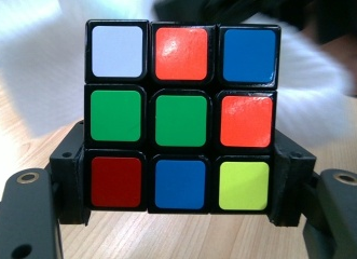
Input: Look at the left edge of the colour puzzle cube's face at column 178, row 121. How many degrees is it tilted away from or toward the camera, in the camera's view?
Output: Toward the camera by 7 degrees
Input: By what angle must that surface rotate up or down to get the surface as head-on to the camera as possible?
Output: Turn it up by 5 degrees
